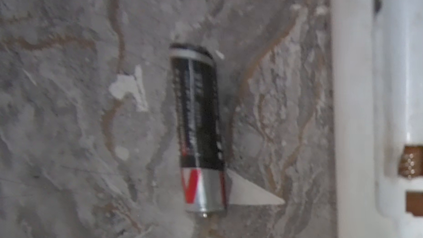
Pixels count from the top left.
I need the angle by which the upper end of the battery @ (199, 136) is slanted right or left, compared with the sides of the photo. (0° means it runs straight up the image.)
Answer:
left by 5 degrees
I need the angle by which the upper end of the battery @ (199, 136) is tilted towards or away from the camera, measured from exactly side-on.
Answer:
away from the camera by 11 degrees
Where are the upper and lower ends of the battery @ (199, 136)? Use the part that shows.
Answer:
(192, 44) and (206, 216)
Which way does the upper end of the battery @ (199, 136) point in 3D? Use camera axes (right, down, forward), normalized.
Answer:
[0.04, -0.97, 0.22]
